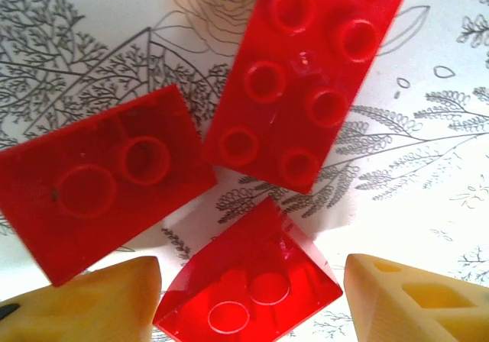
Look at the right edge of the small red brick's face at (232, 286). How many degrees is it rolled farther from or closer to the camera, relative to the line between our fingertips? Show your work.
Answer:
Normal (right, down, forward): [0.08, 0.28, -0.96]
Line between the fingertips: [1.00, -0.02, -0.02]
Result: 6° farther from the camera
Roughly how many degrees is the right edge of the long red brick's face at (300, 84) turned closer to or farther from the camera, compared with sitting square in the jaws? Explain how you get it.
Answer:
Normal (right, down, forward): [0.06, 0.36, -0.93]
Line between the fingertips: [1.00, -0.02, -0.02]
Result: 4° farther from the camera
